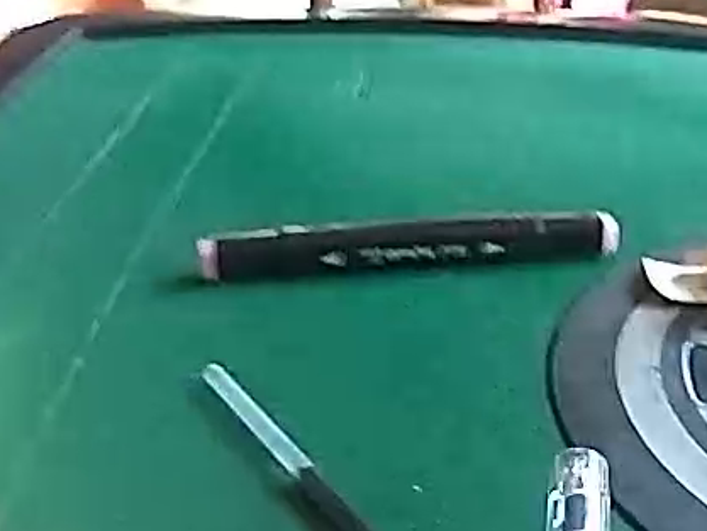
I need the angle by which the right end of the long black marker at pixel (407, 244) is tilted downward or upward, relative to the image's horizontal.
upward by 4 degrees

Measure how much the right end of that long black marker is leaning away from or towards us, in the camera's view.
away from us by 7 degrees

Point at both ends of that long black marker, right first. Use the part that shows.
(618, 234) and (196, 261)

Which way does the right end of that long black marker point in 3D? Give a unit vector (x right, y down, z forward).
(1.00, -0.06, 0.07)

